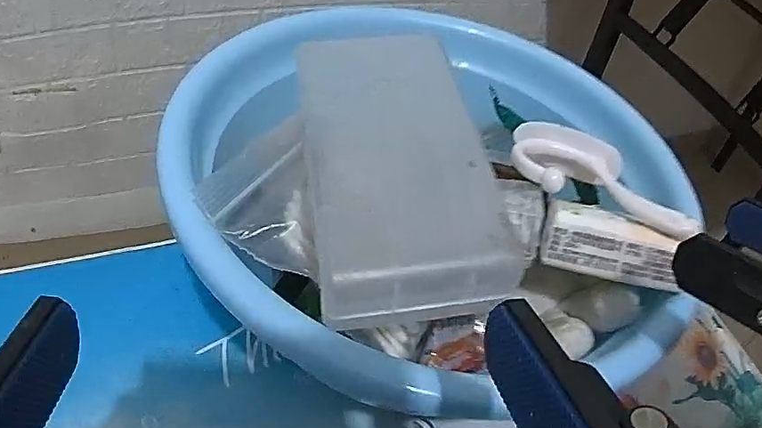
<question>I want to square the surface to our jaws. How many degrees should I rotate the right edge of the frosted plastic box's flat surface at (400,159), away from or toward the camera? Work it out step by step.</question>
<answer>Normal (right, down, forward): (0.07, -0.57, -0.82)
Line between the fingertips: (0.98, -0.01, 0.20)
Result: turn it 5° away from the camera</answer>
